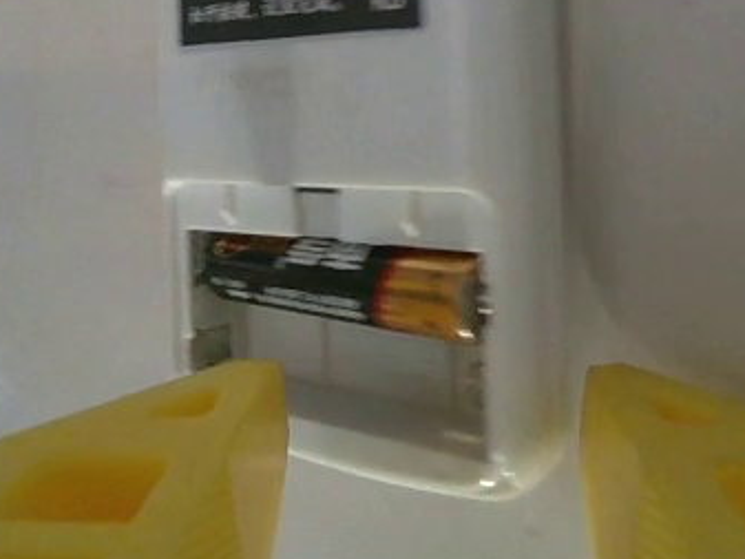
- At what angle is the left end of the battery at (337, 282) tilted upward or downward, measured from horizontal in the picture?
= 7° upward.
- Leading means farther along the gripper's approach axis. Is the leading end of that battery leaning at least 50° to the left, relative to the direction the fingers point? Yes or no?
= Yes.
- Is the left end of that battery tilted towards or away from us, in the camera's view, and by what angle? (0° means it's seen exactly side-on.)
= 42° away from us.
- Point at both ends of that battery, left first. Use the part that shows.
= (185, 262) and (486, 300)
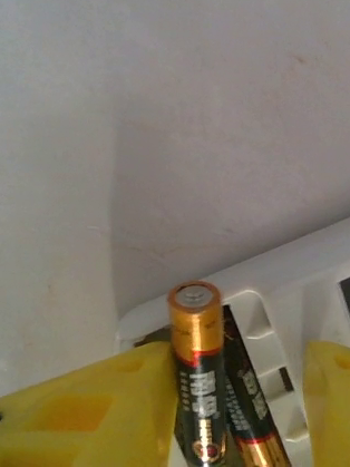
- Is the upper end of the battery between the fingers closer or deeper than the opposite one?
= Closer.
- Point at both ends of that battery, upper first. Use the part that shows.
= (191, 281) and (206, 466)
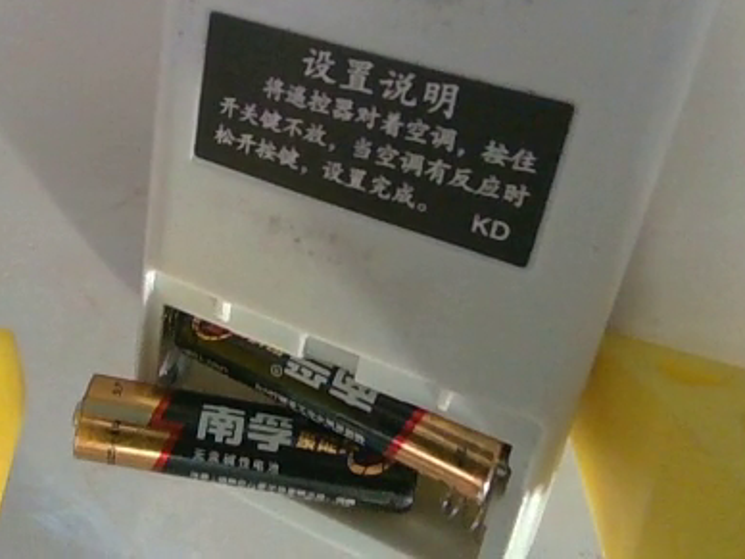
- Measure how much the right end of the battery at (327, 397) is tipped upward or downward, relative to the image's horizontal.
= 25° downward.
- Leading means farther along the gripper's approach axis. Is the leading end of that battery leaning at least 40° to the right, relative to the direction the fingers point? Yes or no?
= No.
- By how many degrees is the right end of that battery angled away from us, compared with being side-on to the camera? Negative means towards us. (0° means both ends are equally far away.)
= -10
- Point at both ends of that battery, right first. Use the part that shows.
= (506, 481) and (163, 320)
